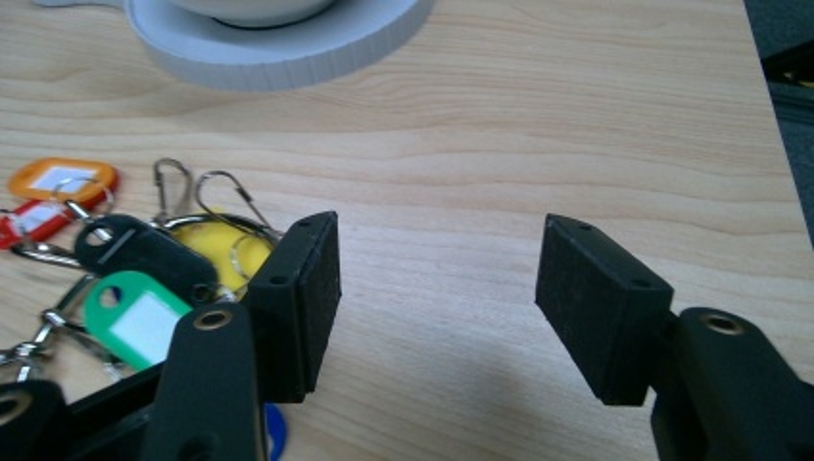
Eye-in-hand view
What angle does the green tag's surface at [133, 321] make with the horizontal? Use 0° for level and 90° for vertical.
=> 13 deg.
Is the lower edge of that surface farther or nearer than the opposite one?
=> Nearer.
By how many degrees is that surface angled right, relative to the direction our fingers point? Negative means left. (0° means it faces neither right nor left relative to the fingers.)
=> 7
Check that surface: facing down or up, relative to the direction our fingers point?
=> Up.
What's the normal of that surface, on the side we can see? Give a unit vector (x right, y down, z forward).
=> (0.10, -0.37, -0.92)
